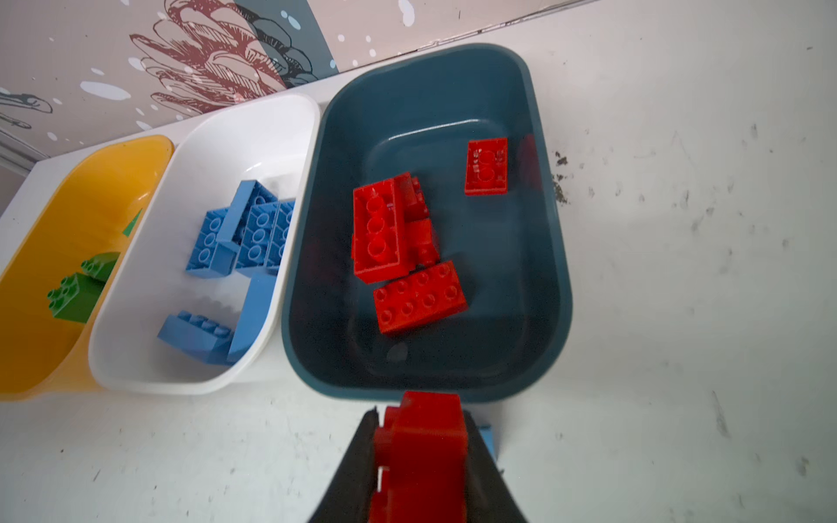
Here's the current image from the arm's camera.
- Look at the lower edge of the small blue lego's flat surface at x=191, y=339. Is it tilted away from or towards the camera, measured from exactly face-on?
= towards the camera
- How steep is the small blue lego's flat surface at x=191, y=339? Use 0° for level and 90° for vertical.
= 2°
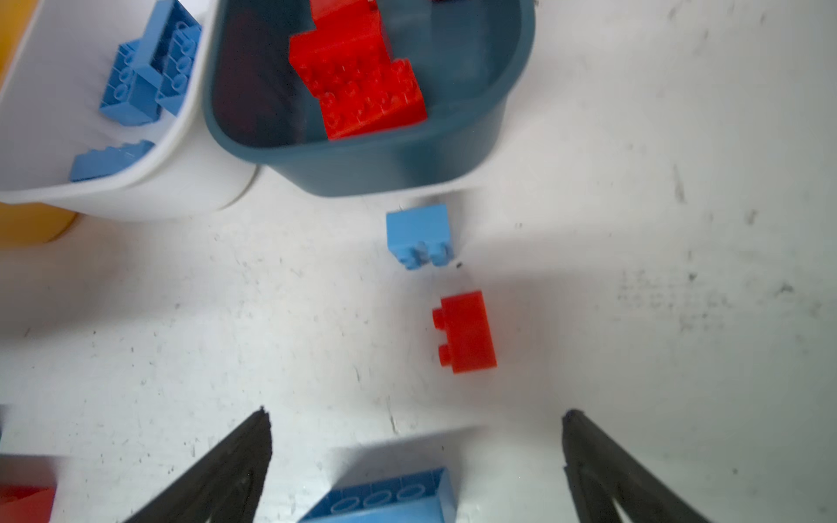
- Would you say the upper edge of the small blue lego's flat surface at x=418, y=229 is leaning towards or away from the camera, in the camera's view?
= away from the camera
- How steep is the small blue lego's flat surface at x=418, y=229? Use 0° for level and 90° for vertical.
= 1°
